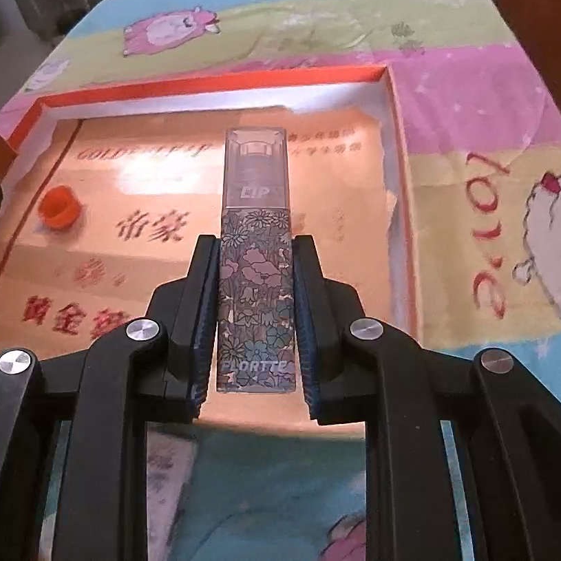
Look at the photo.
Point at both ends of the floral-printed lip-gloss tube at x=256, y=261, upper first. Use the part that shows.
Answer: x=257, y=127 and x=255, y=394
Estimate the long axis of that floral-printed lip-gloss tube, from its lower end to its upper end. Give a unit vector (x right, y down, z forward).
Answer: (-0.01, -0.97, 0.26)
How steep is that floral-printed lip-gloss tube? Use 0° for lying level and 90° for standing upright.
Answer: 14°
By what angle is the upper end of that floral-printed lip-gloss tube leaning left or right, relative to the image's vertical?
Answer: Right by 1°
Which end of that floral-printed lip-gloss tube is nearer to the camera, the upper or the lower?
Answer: Lower
